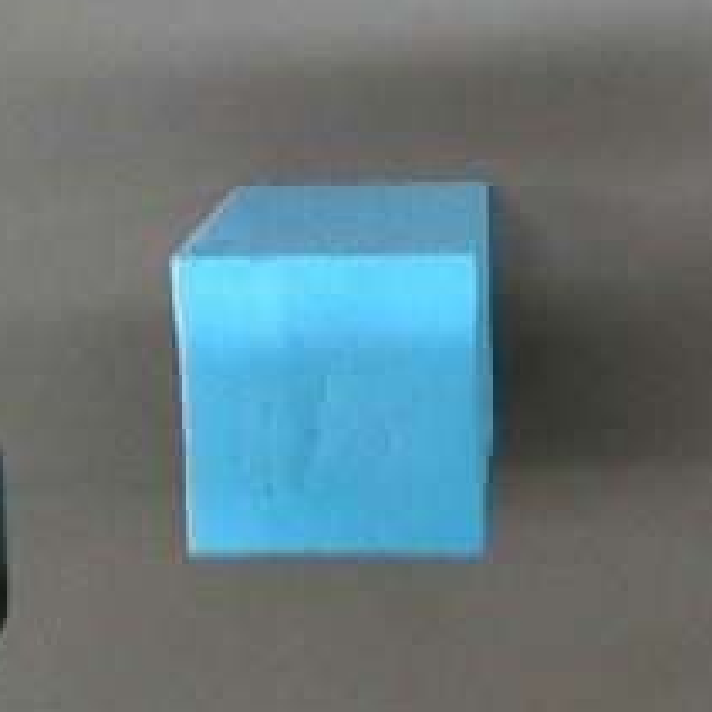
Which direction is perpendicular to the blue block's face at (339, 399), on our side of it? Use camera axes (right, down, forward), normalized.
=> x=-0.10, y=0.39, z=-0.92
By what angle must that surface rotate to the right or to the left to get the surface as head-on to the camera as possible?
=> Turn it 7 degrees to the right.
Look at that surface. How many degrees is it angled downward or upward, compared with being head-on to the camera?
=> 25 degrees downward.
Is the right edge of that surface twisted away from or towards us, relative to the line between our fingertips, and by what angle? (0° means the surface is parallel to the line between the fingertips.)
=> 1 degree towards us.
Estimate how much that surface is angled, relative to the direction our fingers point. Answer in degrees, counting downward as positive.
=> 2
